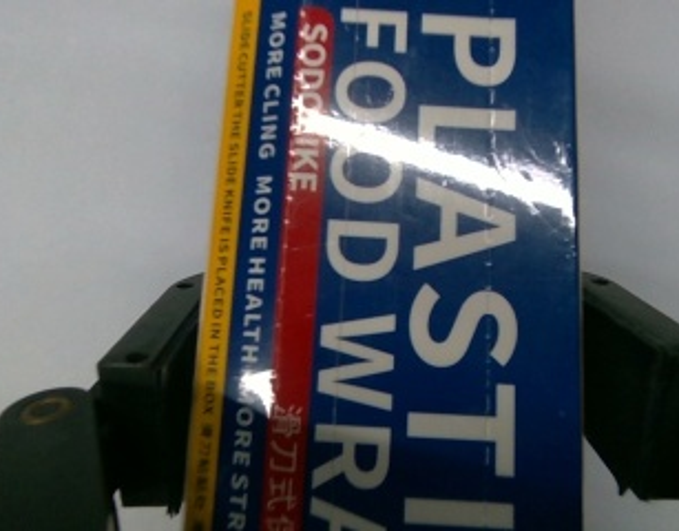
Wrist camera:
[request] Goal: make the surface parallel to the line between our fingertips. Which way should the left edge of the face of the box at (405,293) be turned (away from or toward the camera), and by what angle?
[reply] Turn it toward the camera by 4°
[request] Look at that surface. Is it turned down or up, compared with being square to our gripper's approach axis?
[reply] Up
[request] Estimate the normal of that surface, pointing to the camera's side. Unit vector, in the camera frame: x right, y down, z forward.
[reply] [-0.08, -0.15, -0.99]
